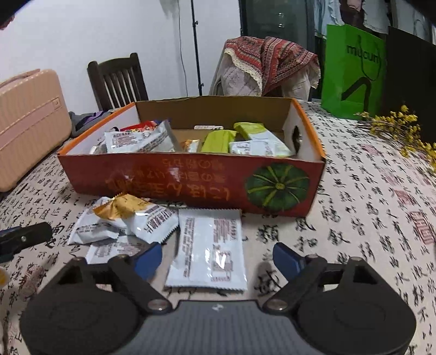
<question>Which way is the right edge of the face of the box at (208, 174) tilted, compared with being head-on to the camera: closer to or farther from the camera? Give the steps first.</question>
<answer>Normal (right, down, forward): x=-0.19, y=0.62, z=-0.76
Result: Closer.</answer>
